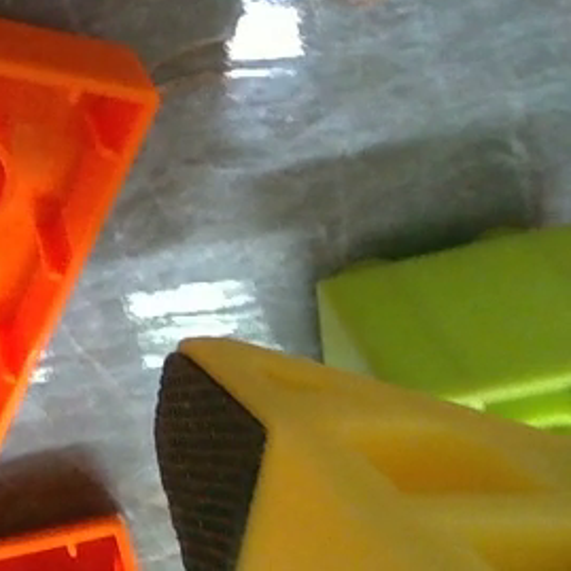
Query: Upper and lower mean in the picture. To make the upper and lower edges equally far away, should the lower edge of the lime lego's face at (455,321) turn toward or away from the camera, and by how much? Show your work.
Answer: Normal (right, down, forward): x=-0.14, y=-0.73, z=-0.67
Result: turn it away from the camera by 45 deg
